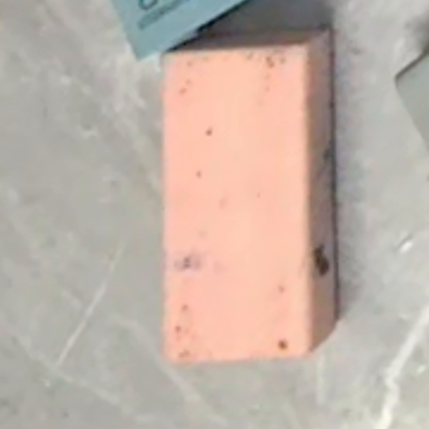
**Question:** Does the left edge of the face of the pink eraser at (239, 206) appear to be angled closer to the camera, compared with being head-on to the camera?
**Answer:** No.

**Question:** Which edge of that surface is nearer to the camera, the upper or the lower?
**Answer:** The upper edge.

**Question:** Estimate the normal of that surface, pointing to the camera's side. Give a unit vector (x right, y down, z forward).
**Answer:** (-0.48, 0.31, -0.82)

